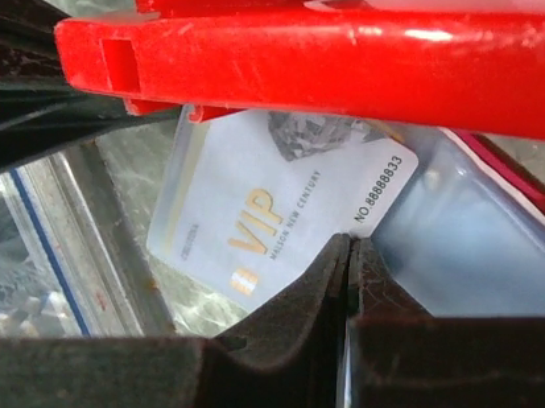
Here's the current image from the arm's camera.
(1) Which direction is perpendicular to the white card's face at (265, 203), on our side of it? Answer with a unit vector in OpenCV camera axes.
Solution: x=-0.53, y=0.41, z=-0.74
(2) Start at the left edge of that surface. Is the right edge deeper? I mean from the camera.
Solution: no
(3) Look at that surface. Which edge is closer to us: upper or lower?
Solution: the upper edge
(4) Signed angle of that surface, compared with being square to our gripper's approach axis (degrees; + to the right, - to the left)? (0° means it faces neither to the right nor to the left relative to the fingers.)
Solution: -25
